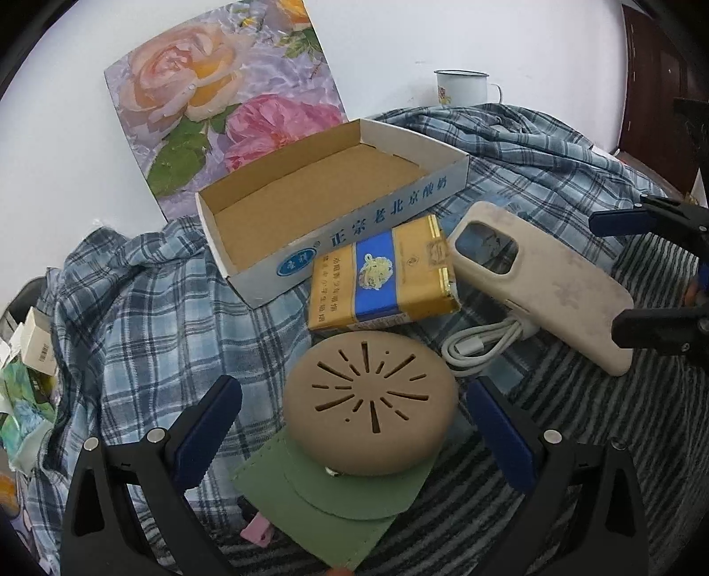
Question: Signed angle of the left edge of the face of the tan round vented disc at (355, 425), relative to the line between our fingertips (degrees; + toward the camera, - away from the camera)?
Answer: -3

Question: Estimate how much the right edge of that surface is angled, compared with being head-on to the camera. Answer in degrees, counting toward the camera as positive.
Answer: 2

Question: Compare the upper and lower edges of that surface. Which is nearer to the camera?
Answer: lower

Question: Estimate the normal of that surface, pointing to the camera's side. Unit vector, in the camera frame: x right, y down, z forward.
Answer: x=-0.03, y=-0.85, z=-0.52

